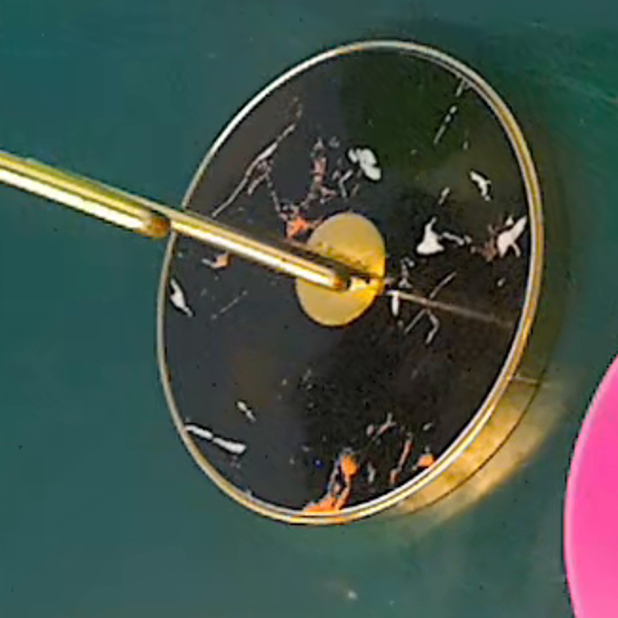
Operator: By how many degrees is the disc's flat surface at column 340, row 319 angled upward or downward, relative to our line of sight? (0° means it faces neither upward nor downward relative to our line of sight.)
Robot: 11° upward.
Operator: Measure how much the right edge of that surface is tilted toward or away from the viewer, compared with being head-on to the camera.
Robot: 35° toward the viewer.
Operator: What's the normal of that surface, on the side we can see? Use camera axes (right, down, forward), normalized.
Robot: [-0.59, -0.17, -0.79]
